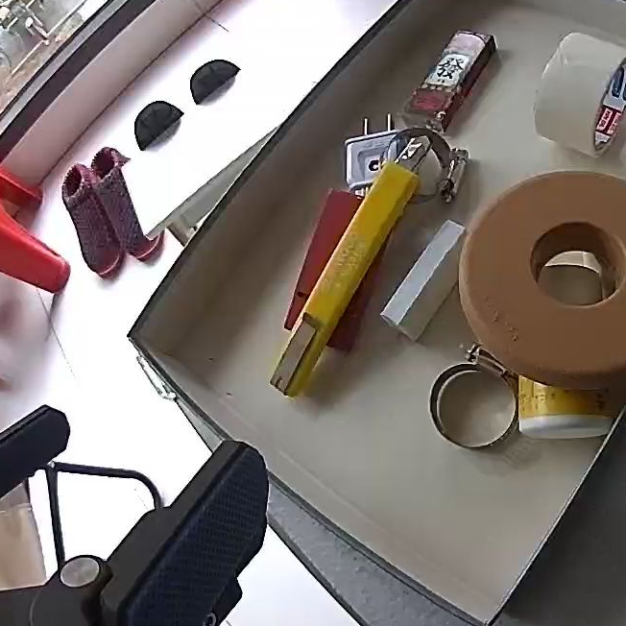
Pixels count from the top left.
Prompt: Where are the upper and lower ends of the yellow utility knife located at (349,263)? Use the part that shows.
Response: (423,136) and (281,392)

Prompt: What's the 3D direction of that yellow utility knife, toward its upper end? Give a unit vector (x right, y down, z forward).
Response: (0.47, -0.86, -0.19)

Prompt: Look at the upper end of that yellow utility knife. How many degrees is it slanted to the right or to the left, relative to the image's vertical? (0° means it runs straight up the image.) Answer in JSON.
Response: {"direction": "right", "degrees": 29}

